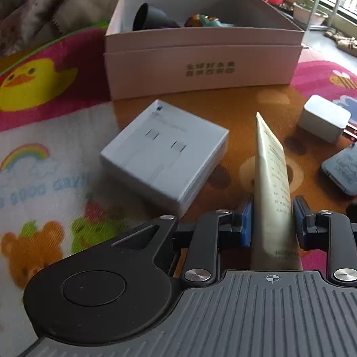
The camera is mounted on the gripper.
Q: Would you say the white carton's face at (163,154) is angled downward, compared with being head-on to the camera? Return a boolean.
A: False
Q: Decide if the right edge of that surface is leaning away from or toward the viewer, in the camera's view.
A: Toward
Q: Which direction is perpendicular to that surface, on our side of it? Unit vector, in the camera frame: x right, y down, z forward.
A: (-0.08, -0.58, -0.81)
